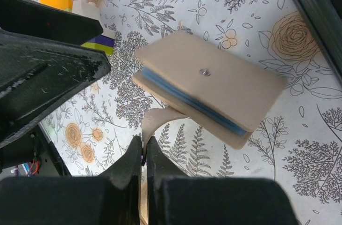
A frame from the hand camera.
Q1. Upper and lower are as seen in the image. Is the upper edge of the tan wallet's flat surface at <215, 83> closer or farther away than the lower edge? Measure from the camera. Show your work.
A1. Normal (right, down, forward): [0.22, -0.65, -0.73]
Result: farther away

